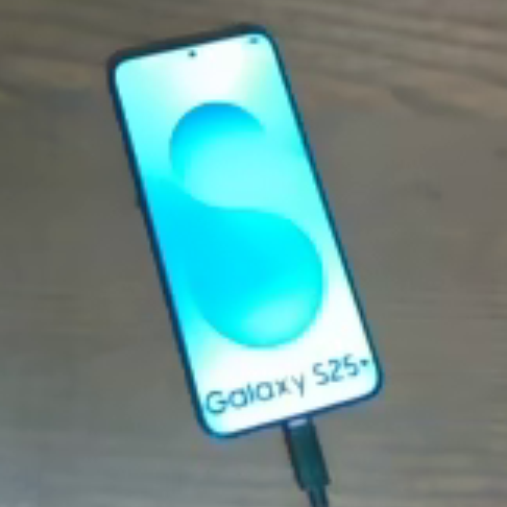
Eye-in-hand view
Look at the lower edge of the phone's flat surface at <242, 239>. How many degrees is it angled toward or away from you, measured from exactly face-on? toward by 10 degrees
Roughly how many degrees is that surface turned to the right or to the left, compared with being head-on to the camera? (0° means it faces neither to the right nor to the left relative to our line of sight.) right by 12 degrees
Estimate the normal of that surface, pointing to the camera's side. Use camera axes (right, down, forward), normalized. (0.21, -0.16, -0.96)
